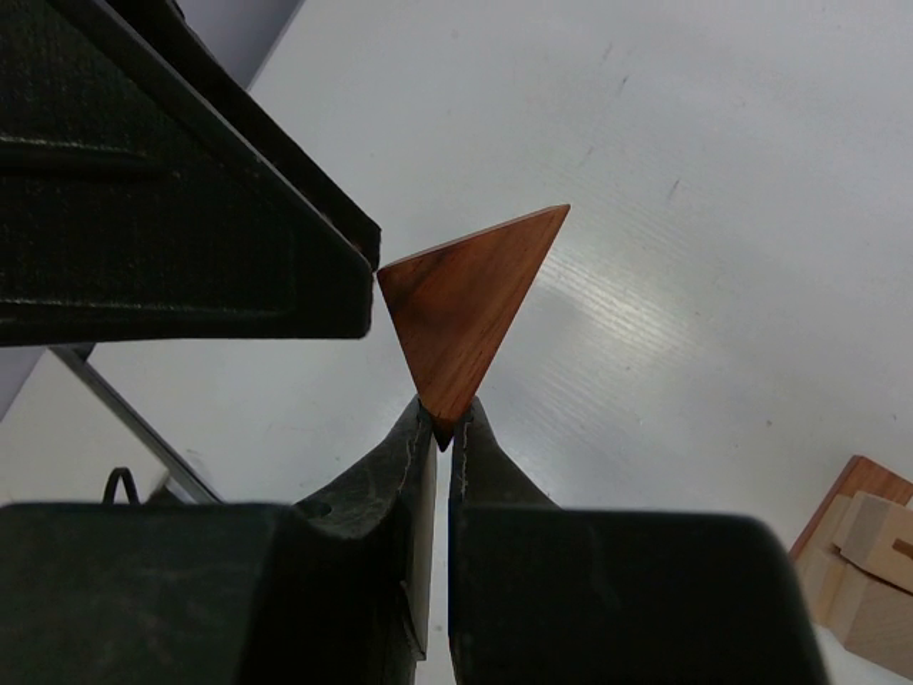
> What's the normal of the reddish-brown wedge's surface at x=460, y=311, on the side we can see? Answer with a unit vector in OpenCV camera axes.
[-0.28, 0.18, -0.94]
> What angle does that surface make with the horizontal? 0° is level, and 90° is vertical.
19 degrees.
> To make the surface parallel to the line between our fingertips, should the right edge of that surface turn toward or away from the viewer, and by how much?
Turn it 15 degrees away from the viewer.
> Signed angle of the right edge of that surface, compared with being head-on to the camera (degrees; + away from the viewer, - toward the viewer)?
-16
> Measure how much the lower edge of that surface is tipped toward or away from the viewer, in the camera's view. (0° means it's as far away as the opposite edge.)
8 degrees away from the viewer.
